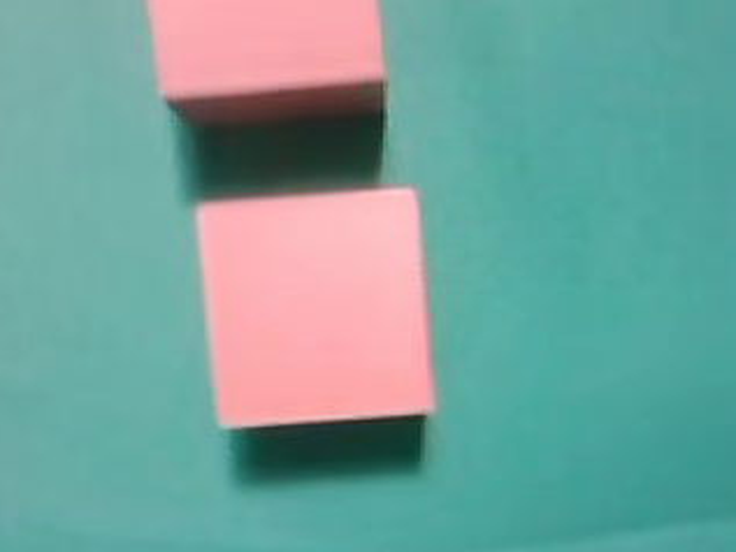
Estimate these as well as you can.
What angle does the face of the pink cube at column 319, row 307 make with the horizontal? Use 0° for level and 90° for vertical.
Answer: 1 degree.
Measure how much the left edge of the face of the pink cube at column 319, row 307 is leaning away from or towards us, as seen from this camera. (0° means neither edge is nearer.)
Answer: 3 degrees away.
